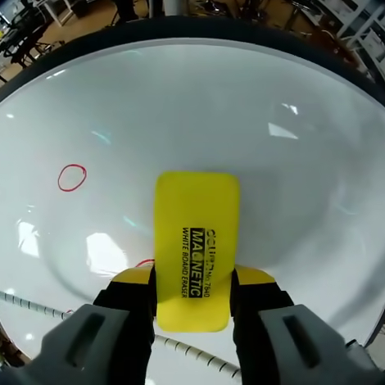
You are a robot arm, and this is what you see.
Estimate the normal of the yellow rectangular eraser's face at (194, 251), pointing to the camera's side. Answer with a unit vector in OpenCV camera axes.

x=0.04, y=-0.11, z=-0.99

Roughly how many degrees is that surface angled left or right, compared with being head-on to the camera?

right by 3°

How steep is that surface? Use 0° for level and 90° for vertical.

4°

